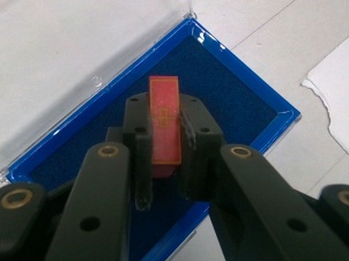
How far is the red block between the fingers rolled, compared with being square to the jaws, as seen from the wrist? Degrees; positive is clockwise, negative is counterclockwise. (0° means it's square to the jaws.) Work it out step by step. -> Ends: upper (x=163, y=76); lower (x=167, y=177)
Axis, lower to upper (right, down, forward): (-0.05, -0.97, 0.22)
Fingers: (-0.12, -0.27, 0.96)
Result: -2
